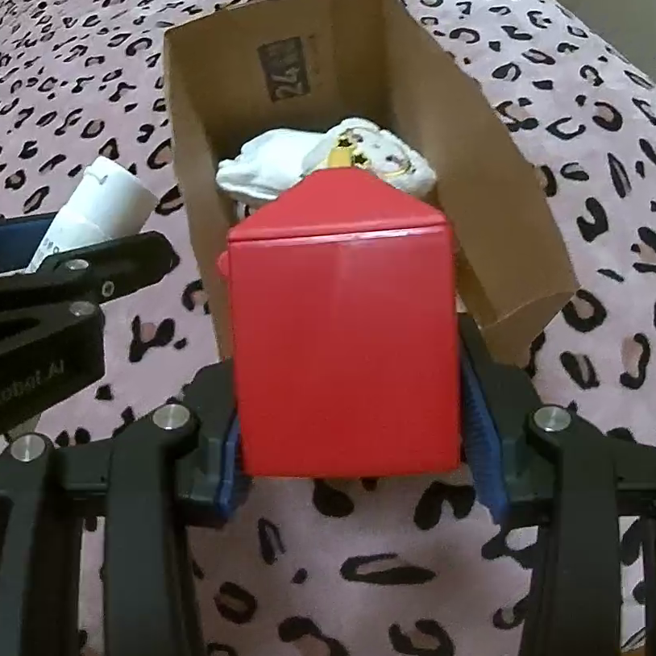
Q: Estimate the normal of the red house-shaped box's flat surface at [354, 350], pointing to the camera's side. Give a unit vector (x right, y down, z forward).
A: x=-0.11, y=0.05, z=-0.99
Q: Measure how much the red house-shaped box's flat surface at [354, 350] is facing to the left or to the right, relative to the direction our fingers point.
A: 4° to the left
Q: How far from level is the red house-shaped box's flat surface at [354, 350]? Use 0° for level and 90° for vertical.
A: 28°
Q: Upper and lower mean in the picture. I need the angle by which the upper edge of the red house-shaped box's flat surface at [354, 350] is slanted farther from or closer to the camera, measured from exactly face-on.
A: 6° closer to the camera
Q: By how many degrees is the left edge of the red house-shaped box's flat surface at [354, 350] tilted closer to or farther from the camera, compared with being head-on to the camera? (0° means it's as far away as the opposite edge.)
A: 3° farther from the camera
